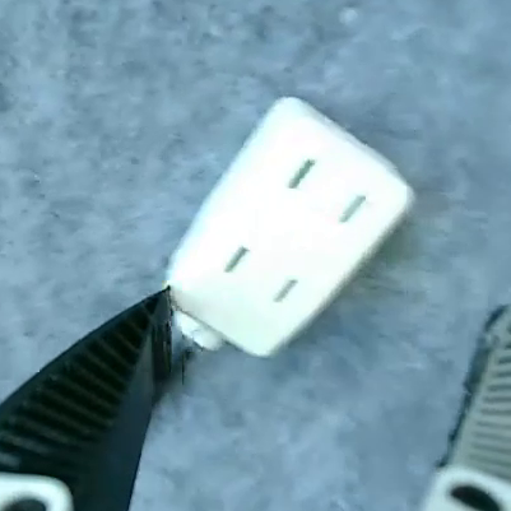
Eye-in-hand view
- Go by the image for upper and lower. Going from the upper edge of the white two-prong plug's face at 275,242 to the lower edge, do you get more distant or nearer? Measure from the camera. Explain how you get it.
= Normal (right, down, forward): x=-0.02, y=0.40, z=-0.91
Result: more distant
